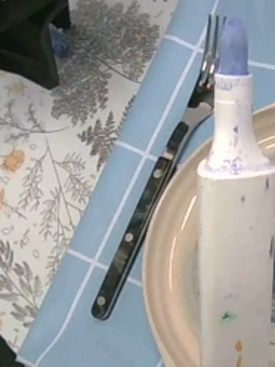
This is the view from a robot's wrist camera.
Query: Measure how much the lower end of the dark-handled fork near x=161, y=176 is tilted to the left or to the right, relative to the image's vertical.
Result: left by 25 degrees
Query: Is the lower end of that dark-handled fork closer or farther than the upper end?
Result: closer
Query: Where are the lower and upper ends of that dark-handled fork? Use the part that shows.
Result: x=95, y=317 and x=233, y=24
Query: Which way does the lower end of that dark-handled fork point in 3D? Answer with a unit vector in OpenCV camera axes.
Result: x=-0.43, y=0.88, z=-0.20
